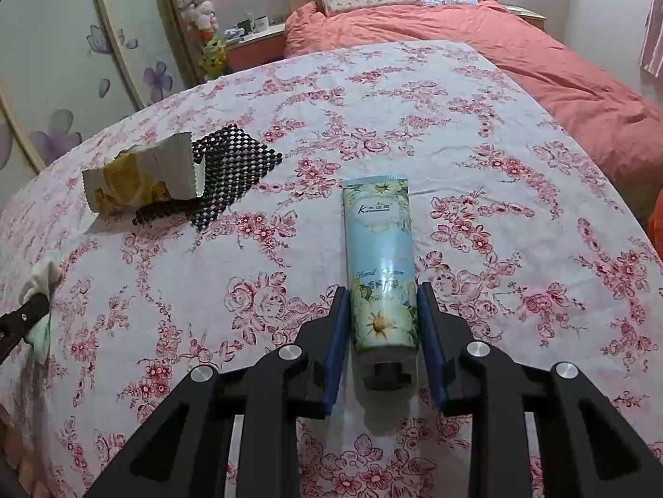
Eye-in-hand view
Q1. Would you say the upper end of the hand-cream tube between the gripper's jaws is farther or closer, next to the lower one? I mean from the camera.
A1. farther

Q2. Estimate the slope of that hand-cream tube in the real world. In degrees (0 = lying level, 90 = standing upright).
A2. 3°

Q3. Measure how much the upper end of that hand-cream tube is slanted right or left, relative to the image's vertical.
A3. left by 5°

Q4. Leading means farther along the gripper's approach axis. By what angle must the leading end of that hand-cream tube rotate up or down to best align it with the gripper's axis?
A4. turn it down by 39°

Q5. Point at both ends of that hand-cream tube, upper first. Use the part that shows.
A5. (x=373, y=176) and (x=389, y=364)

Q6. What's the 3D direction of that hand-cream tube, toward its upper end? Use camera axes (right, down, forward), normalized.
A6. (0.02, -0.85, 0.52)

